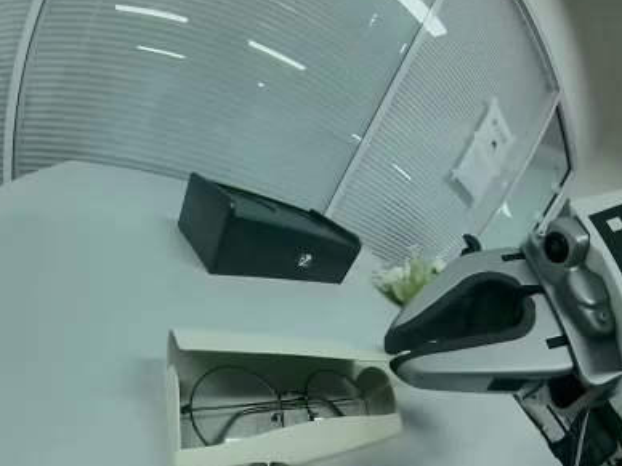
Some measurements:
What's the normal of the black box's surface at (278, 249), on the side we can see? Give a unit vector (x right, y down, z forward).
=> [0.60, 0.39, -0.69]
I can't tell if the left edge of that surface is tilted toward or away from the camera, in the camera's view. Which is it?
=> Toward
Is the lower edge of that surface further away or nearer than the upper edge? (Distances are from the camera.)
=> Further away
